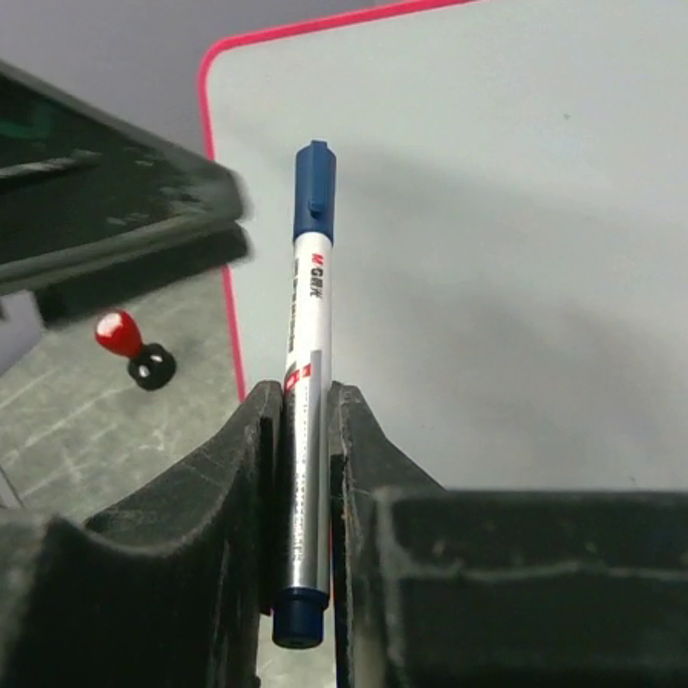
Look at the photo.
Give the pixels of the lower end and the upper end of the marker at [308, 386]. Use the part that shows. [302, 648] and [314, 141]
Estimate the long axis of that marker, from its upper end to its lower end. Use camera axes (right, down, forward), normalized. x=0.02, y=0.75, z=-0.66
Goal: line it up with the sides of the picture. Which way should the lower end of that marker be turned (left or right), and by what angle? Turn it 1° right
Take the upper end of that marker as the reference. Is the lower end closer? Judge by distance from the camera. Yes
